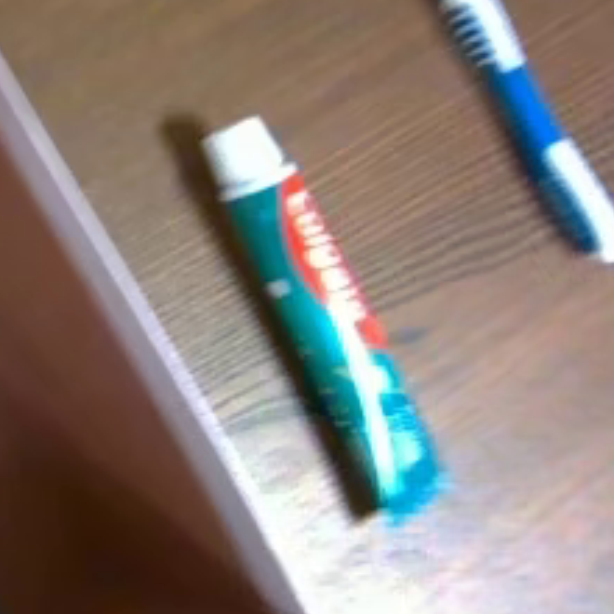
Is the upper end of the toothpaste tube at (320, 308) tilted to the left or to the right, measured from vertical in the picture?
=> left
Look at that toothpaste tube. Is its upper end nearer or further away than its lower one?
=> nearer
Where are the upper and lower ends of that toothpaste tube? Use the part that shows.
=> (231, 125) and (420, 512)
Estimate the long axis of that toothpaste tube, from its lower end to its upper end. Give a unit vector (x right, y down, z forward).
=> [-0.36, -0.89, -0.27]
